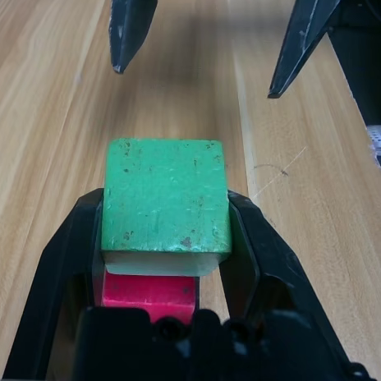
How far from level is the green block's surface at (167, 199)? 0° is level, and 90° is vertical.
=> 12 degrees
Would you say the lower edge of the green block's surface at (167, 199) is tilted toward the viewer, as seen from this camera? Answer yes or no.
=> yes
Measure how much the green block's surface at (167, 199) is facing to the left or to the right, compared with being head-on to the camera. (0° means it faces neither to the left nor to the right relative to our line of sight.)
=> 6 degrees right
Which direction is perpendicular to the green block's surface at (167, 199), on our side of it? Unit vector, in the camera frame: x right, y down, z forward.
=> (0.15, -0.40, -0.90)
